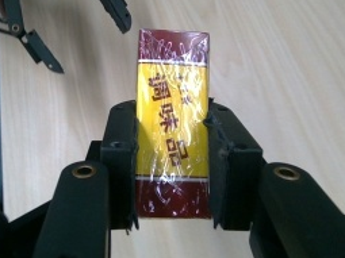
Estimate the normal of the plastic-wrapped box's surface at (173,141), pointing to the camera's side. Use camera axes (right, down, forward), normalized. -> [0.13, -0.14, -0.98]
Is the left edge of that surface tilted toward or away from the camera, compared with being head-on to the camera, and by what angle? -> 8° toward
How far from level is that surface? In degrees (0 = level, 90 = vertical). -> 12°
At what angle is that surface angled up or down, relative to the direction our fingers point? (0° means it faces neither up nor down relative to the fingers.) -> 31° up
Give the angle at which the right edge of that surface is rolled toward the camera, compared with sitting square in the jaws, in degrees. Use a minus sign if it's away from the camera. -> 0
